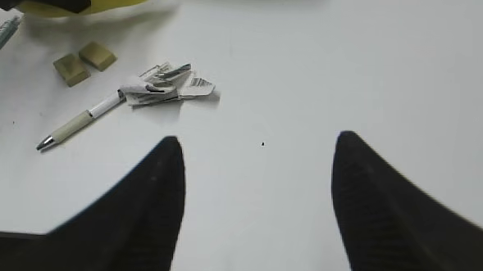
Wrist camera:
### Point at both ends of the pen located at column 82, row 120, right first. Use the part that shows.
column 123, row 94 and column 37, row 150

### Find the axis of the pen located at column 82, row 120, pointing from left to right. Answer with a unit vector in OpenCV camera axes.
(0.69, -0.60, 0.40)

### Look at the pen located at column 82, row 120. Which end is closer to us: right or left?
left

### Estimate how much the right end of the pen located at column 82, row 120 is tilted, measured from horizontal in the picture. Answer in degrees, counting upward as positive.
33

